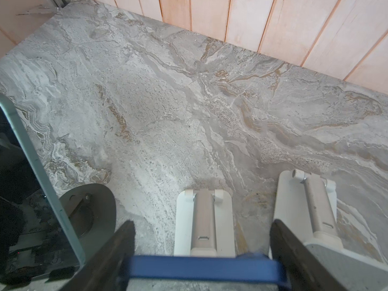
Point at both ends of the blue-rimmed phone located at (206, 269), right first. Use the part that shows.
(285, 272) and (128, 266)
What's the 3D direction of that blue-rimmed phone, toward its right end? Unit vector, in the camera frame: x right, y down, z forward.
[1.00, 0.02, -0.07]
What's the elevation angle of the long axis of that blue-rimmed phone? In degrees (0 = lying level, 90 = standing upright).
1°
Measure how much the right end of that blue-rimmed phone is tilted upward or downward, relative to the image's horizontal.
down by 2°
